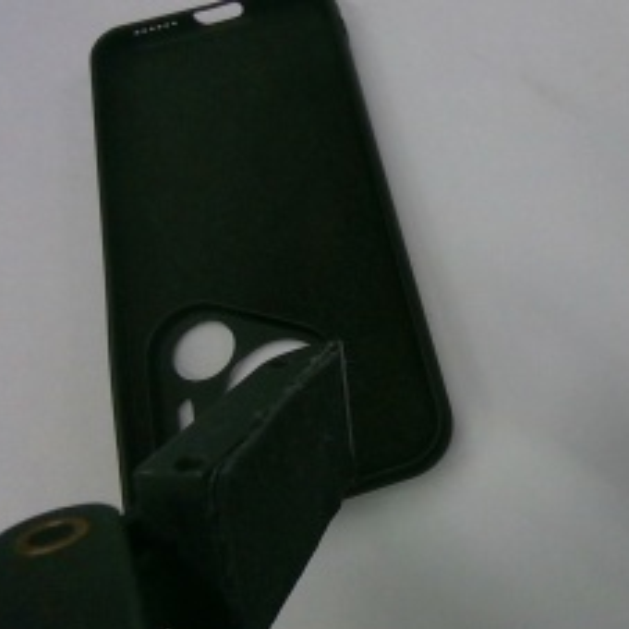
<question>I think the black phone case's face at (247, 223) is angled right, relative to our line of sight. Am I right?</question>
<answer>No.</answer>
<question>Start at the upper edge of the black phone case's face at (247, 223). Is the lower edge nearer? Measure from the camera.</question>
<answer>Yes.</answer>
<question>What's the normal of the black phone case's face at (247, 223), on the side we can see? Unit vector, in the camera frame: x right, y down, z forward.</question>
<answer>(-0.35, -0.34, -0.87)</answer>
